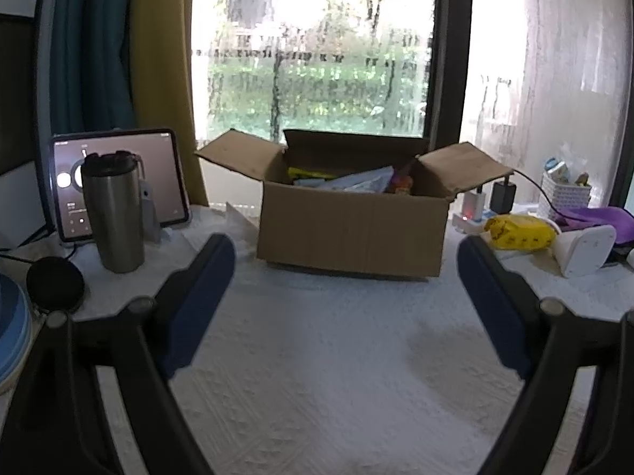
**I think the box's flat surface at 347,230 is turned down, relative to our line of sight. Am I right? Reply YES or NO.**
YES

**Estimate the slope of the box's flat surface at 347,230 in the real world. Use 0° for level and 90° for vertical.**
73°

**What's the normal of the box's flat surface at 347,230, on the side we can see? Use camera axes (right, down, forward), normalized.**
(-0.03, 0.20, -0.98)

